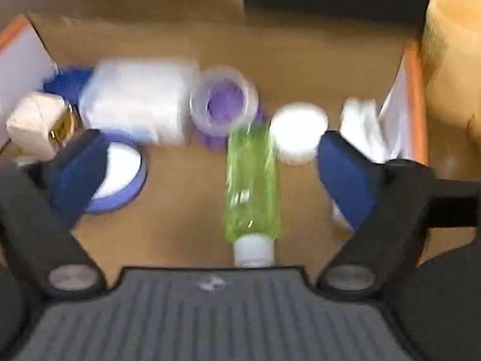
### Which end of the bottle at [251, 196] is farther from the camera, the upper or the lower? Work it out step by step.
Ends: upper [253, 125]; lower [248, 267]
Axis, lower to upper (right, down, forward): [0.04, -0.77, 0.64]
Result: The upper end

